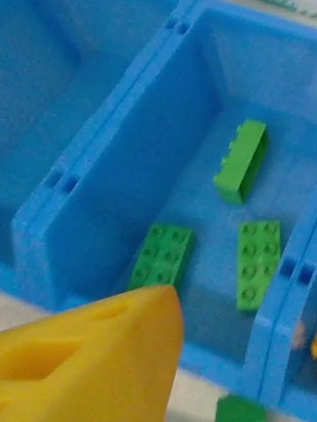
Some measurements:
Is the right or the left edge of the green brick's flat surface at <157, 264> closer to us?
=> Right
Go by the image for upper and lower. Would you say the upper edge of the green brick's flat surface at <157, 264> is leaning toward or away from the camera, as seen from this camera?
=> Away
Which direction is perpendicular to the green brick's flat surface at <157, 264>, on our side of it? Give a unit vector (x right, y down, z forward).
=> [-0.23, -0.35, -0.91]
